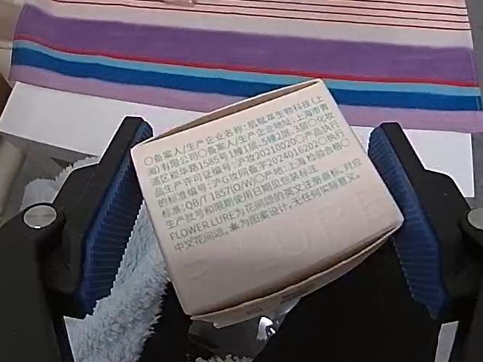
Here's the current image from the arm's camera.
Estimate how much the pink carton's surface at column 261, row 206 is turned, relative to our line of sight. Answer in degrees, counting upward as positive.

18

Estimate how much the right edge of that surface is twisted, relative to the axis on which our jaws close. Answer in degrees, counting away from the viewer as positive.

-1

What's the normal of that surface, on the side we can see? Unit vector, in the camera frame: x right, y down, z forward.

[-0.04, -0.37, -0.93]

